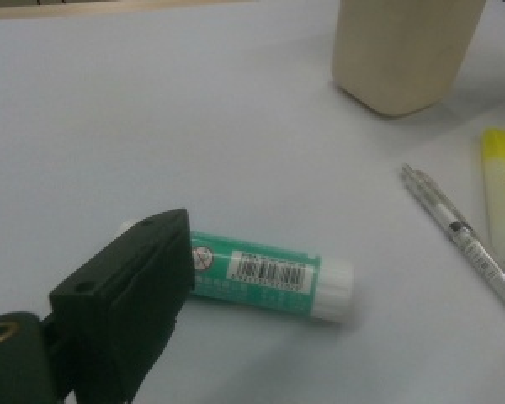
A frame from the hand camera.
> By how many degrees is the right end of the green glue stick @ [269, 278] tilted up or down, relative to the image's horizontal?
11 deg down
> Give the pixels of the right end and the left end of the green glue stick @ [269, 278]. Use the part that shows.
[351, 293] and [184, 262]
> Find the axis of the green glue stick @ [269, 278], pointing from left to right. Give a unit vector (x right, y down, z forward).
(0.97, 0.18, -0.17)
